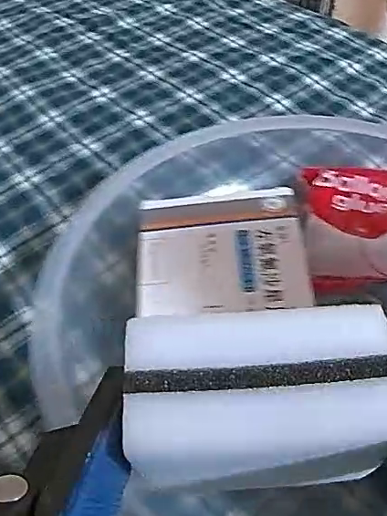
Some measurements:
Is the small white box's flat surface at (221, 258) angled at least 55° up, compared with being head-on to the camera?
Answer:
no
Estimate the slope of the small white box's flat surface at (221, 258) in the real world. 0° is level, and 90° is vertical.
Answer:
7°
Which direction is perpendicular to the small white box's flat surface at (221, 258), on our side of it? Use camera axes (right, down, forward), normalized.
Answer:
(-0.11, -0.61, -0.79)
